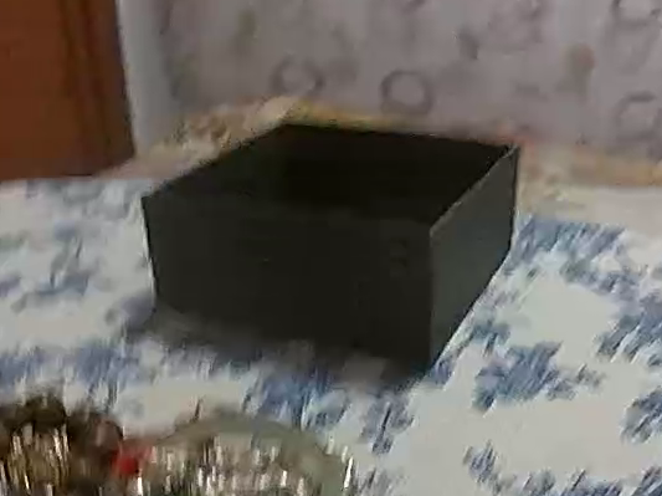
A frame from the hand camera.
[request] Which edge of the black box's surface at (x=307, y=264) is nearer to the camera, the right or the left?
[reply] Right
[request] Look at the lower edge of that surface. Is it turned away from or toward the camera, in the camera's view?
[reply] Away
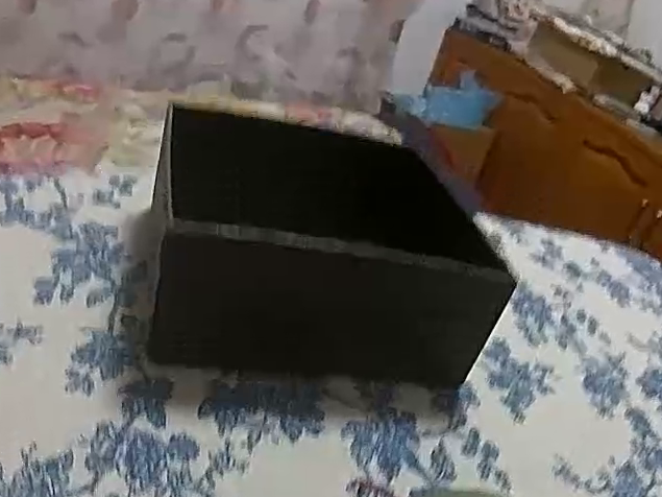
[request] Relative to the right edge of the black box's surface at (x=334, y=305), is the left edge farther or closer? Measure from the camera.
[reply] Closer
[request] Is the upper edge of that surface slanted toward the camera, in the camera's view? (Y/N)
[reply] Y
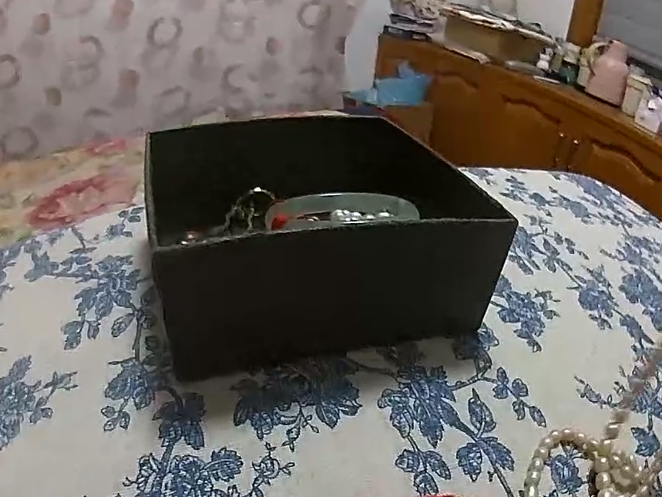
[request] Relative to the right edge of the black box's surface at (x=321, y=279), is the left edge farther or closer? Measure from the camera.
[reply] Closer
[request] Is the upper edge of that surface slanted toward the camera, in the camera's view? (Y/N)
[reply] Y
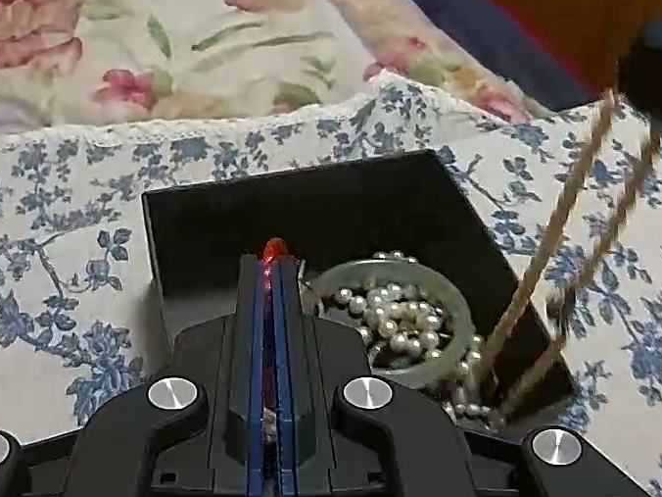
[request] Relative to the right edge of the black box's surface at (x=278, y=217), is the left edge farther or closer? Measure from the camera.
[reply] Closer
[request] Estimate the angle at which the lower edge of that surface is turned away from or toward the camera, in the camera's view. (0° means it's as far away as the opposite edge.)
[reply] 38° away
